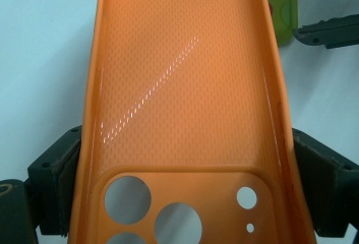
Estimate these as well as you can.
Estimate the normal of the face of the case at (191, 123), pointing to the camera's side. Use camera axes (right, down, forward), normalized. (0.10, -0.33, -0.94)
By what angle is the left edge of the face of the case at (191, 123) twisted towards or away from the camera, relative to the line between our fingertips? 2 degrees towards
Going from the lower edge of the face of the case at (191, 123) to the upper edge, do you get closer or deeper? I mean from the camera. deeper
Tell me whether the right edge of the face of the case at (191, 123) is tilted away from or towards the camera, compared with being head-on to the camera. away
